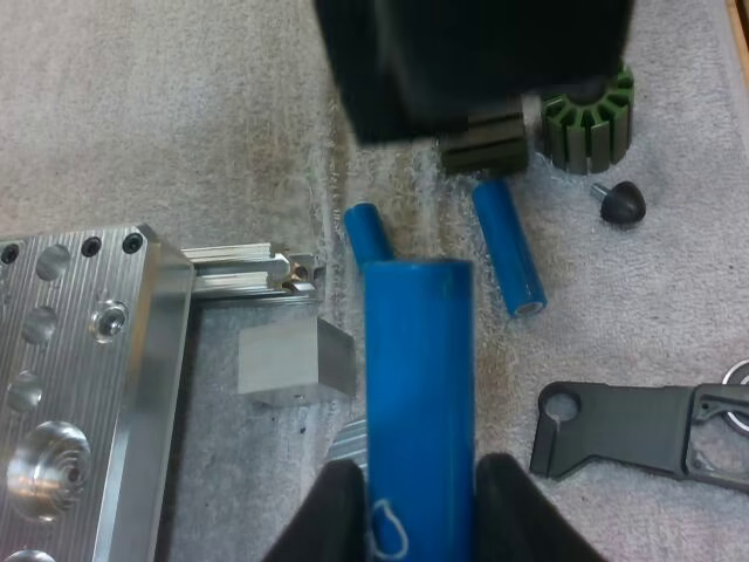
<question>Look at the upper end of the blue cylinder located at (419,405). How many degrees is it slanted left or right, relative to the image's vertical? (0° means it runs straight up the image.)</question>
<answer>0°</answer>
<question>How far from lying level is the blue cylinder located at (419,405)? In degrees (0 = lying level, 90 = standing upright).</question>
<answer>25°</answer>
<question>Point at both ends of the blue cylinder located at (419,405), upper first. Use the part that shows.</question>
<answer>(418,261) and (420,561)</answer>
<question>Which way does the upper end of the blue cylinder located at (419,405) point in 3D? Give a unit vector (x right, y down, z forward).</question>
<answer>x=-0.01, y=-1.00, z=-0.06</answer>
